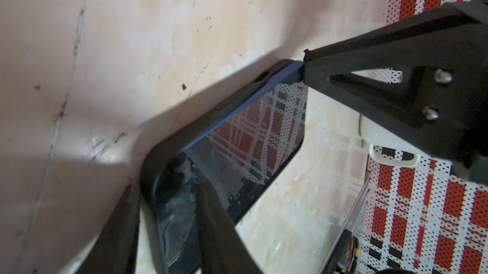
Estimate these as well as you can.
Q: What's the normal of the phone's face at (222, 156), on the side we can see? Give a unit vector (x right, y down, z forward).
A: x=0.83, y=0.30, z=-0.46
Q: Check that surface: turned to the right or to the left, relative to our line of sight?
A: Right.
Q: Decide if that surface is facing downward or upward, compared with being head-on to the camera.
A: Down.
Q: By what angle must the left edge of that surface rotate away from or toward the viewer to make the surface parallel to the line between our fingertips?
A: Turn it away from the viewer by 39°.
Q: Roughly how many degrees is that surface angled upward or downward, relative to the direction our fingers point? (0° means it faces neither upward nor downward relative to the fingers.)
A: Up by 17°.
